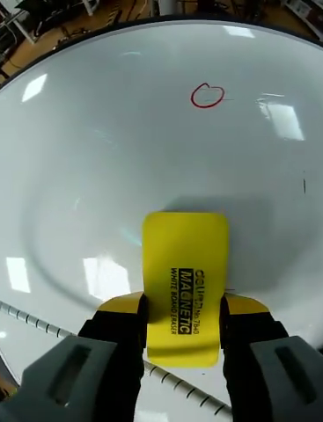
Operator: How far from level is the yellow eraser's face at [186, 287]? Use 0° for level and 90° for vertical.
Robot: 2°.
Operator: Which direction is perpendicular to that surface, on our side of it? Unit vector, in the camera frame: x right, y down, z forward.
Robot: x=-0.11, y=-0.09, z=-0.99
